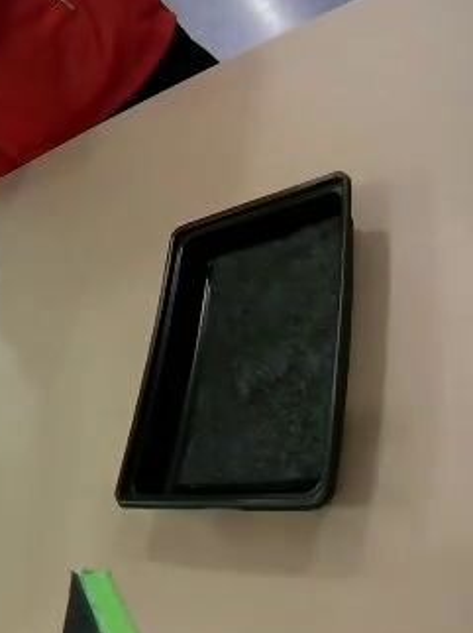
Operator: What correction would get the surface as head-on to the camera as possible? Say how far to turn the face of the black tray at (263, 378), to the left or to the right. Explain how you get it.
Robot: Normal (right, down, forward): [-0.57, -0.48, -0.67]
Result: turn it right by 36 degrees
